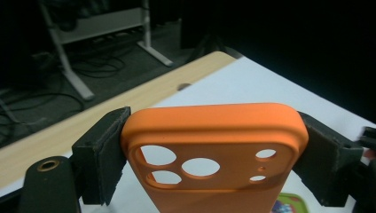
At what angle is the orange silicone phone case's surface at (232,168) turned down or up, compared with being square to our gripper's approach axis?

Down by 23°.

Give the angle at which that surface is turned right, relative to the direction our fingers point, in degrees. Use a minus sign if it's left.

-4

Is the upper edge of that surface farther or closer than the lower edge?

Closer.

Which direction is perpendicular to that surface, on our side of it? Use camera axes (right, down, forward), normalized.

[-0.06, 0.65, -0.75]

